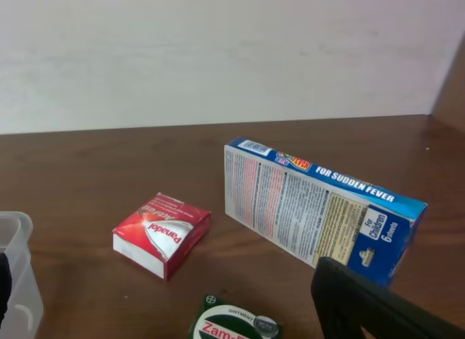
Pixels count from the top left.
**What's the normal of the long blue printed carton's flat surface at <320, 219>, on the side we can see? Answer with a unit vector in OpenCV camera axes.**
(-0.65, 0.42, -0.64)

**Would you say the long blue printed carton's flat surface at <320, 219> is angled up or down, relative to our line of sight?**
down

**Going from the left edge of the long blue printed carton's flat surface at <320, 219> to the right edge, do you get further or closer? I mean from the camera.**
closer

